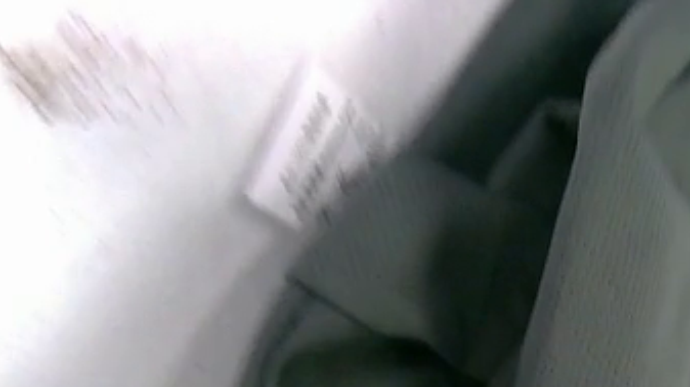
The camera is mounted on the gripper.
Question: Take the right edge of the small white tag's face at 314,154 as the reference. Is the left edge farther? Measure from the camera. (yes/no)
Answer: No

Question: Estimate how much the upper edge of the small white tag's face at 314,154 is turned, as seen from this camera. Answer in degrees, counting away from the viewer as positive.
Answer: -2

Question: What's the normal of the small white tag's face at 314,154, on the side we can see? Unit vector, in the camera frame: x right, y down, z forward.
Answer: x=0.26, y=0.07, z=-0.96

